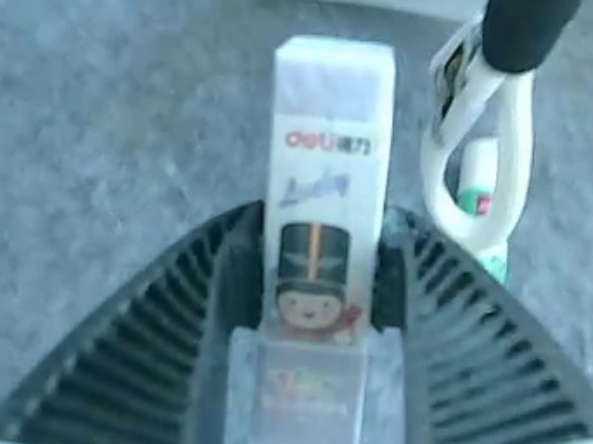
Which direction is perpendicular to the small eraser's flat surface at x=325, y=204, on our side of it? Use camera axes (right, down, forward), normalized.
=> x=-0.16, y=0.39, z=-0.91
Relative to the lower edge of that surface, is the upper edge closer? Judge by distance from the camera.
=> Yes.
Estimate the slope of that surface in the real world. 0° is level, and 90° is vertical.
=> 49°.
